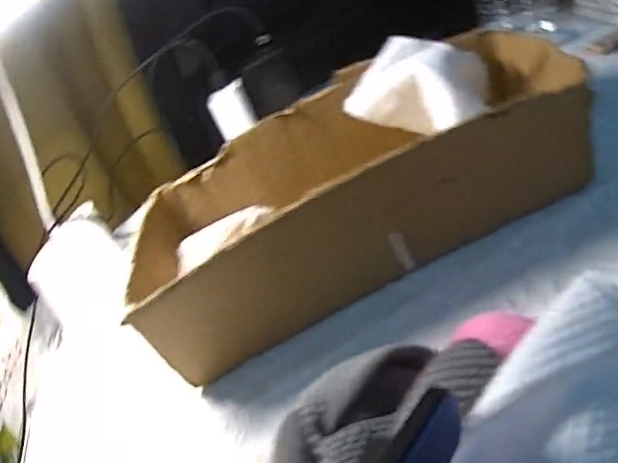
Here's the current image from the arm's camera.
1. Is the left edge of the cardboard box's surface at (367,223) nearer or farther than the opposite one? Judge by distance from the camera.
Nearer
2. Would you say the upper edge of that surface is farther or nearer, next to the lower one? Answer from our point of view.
Nearer
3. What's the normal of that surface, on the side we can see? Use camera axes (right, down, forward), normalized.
[0.16, 0.62, -0.77]
